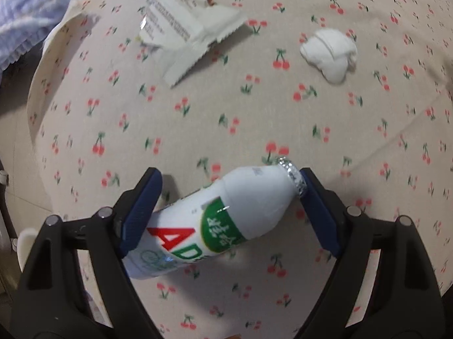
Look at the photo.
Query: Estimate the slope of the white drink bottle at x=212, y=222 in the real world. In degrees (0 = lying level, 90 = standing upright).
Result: 1 deg
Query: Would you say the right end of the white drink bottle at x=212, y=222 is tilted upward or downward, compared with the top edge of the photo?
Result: upward
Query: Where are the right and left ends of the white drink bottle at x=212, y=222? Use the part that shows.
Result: x=297, y=168 and x=122, y=264
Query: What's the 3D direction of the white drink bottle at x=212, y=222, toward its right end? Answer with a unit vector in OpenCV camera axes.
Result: (0.84, -0.54, -0.05)
